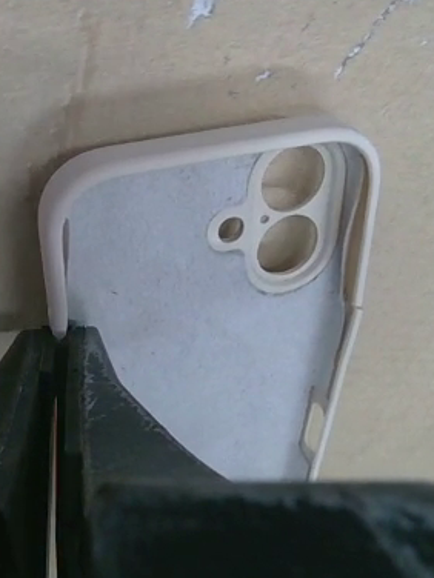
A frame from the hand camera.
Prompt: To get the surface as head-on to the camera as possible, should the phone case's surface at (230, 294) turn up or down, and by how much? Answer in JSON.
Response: {"turn": "up", "degrees": 36}

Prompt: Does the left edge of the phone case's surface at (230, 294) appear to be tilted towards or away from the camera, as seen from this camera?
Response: towards

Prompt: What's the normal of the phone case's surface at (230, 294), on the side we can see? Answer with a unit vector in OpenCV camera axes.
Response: [0.39, 0.54, -0.75]

